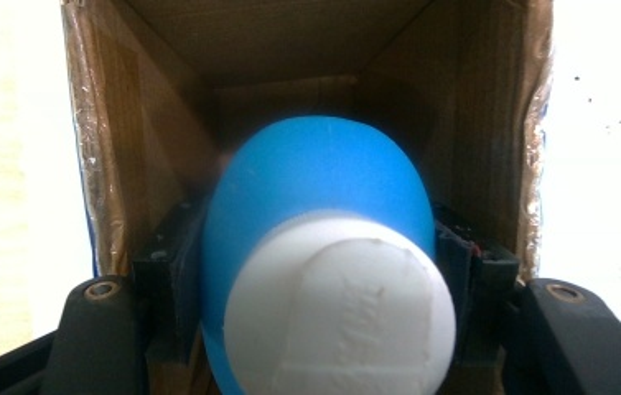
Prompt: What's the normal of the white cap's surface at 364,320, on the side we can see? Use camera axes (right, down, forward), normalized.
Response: x=0.10, y=0.04, z=-0.99

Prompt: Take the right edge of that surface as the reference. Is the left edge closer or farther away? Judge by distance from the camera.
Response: closer

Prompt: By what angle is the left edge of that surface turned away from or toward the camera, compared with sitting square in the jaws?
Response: away from the camera by 1°

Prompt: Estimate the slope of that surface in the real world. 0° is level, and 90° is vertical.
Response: 5°

